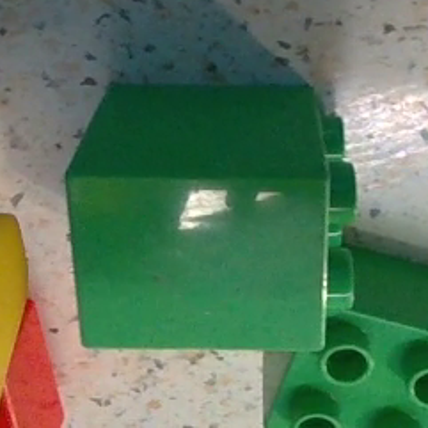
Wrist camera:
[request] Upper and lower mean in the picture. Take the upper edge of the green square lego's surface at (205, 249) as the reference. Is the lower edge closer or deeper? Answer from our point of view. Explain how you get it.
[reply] Normal (right, down, forward): x=-0.06, y=0.54, z=-0.84
Result: deeper
